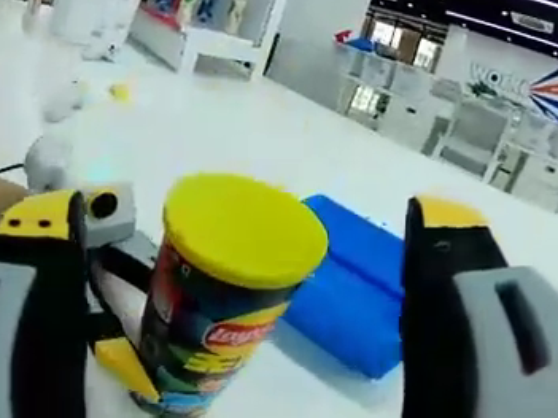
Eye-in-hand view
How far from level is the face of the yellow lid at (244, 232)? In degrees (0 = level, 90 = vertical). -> 6 degrees
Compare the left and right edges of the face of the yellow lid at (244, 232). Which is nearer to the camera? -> The left edge
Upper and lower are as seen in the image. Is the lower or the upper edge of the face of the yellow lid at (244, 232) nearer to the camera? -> The lower edge
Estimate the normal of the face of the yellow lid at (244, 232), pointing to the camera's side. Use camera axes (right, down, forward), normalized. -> [0.32, -0.73, -0.60]
